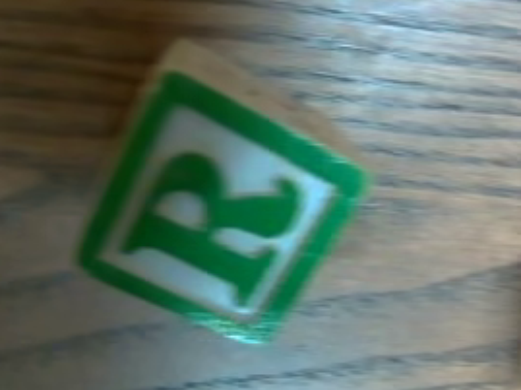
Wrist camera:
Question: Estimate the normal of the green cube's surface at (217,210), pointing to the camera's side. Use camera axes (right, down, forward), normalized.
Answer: [0.06, 0.32, -0.95]

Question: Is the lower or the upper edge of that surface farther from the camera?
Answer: The lower edge.

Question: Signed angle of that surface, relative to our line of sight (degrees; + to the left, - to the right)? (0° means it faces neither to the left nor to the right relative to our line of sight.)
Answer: 0

